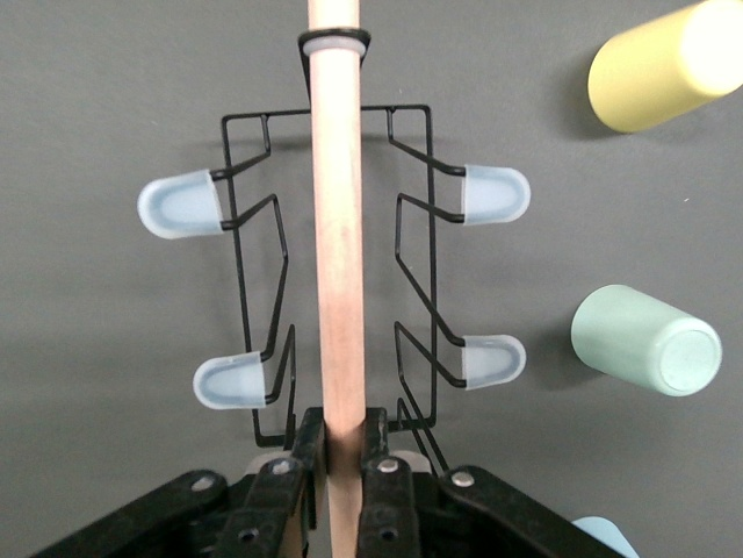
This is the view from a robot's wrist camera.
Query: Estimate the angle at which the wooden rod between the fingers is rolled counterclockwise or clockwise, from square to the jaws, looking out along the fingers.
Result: 0 deg
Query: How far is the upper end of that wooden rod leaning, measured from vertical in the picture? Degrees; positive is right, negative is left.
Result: -2
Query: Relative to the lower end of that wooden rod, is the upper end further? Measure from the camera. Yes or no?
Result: no
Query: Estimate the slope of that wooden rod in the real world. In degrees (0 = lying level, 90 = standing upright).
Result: 2 deg
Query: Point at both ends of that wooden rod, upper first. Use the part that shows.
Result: (333, 49) and (348, 557)
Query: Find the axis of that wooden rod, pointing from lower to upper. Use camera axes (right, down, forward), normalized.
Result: [-0.02, -0.98, -0.18]
